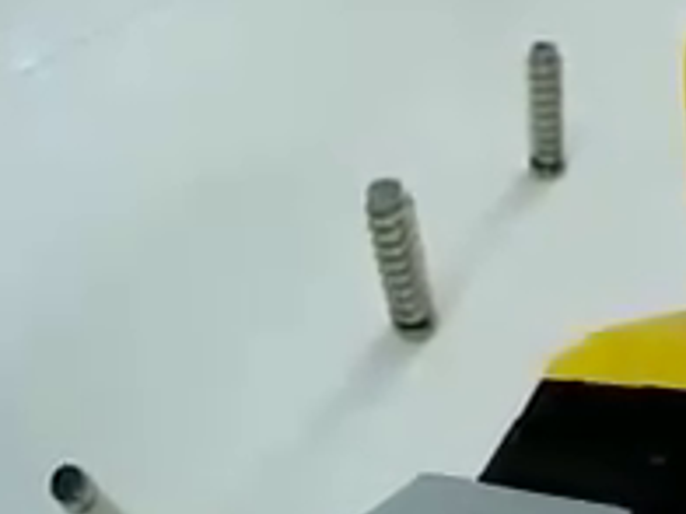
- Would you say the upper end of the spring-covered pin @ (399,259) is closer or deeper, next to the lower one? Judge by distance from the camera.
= Closer
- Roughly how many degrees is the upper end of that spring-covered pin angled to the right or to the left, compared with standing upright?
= Right by 3 degrees
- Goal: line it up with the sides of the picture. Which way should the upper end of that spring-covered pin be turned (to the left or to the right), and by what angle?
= Turn it right by 12 degrees
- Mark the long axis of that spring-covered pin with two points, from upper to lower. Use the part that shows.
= (384,179) and (419,338)
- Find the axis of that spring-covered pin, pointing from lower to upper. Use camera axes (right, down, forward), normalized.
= x=-0.17, y=-0.73, z=-0.66
